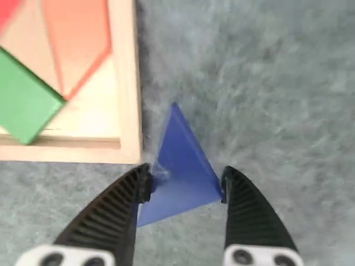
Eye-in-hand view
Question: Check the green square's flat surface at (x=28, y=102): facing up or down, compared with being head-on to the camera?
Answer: Down

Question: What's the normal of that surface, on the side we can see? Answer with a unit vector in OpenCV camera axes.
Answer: (-0.02, 0.43, -0.90)

